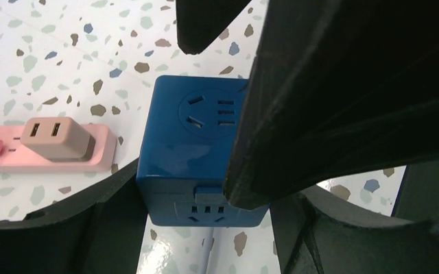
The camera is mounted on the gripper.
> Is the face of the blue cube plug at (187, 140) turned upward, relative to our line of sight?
Yep.
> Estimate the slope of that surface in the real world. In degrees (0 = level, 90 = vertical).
21 degrees.
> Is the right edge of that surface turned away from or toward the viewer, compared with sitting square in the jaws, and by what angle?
Away from the viewer by 3 degrees.
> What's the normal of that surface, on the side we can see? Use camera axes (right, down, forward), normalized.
(0.05, -0.58, -0.81)
